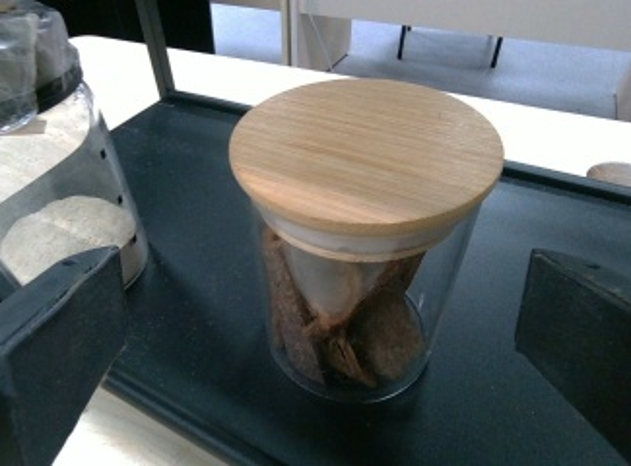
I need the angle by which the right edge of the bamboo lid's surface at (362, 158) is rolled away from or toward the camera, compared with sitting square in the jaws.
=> 4° toward the camera
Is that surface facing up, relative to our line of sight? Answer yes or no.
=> Yes
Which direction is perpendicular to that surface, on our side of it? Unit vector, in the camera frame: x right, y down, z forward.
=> [0.00, -0.71, -0.70]
